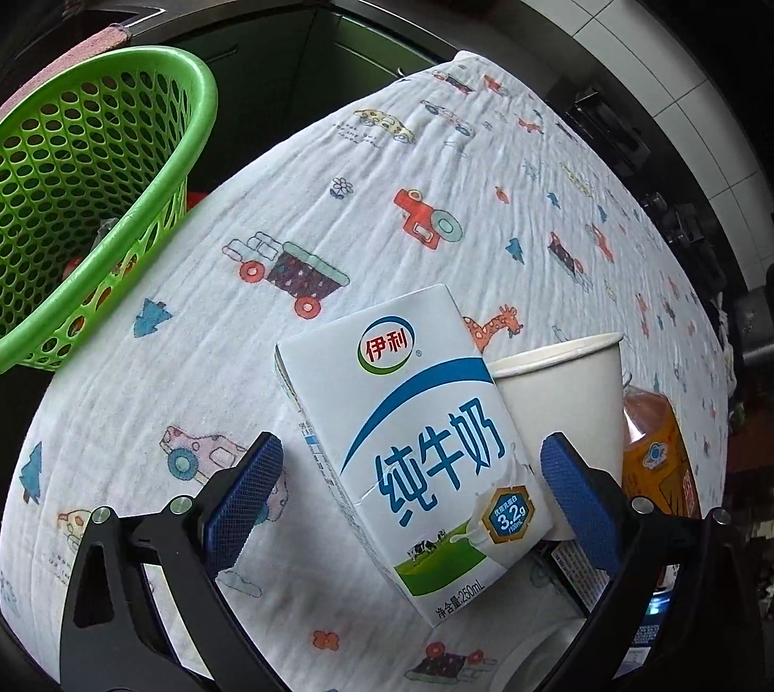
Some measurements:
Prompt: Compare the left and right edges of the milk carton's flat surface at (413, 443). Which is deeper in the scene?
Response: Right.

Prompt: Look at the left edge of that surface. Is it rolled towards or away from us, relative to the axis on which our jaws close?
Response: Towards.

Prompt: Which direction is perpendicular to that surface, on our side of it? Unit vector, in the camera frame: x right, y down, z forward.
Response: x=0.35, y=-0.26, z=-0.90

